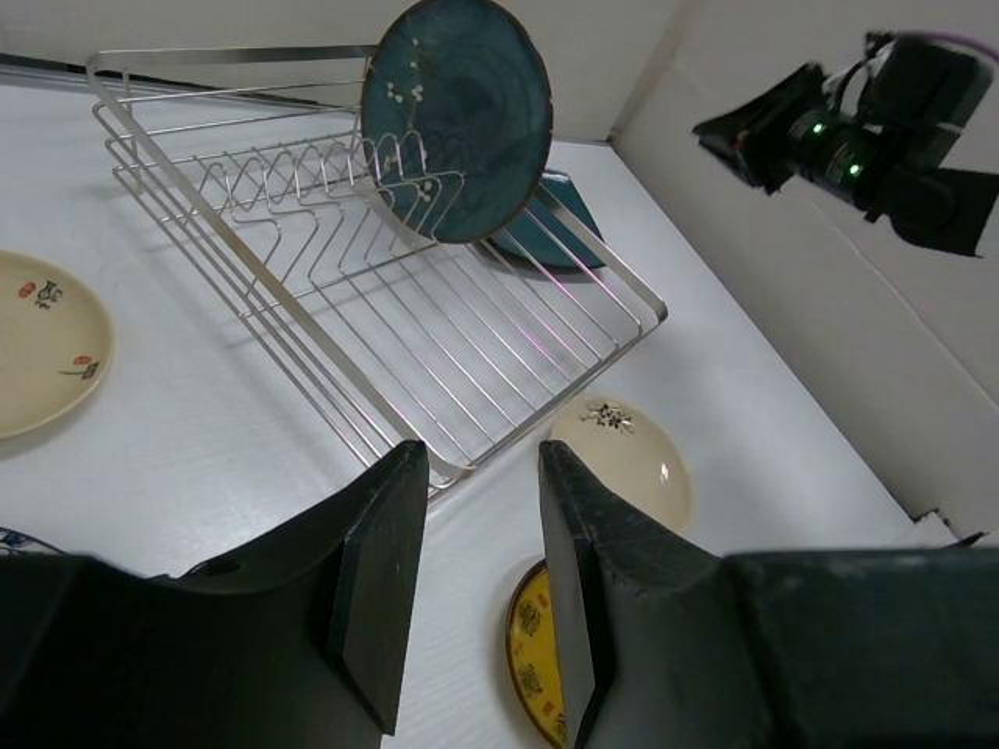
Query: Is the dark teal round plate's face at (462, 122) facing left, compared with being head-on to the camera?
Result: Yes.
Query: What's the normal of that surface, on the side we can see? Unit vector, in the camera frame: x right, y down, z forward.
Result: (-0.49, 0.19, -0.85)
